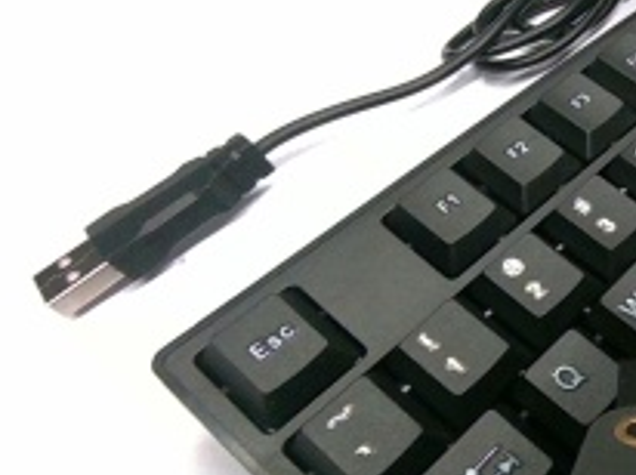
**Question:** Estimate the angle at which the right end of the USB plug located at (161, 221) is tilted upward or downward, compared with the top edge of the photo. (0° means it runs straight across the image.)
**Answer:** 37° up.

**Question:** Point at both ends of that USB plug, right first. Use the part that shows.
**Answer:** (259, 147) and (49, 304)

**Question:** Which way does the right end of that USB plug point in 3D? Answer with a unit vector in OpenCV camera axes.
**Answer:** (0.72, -0.68, 0.12)

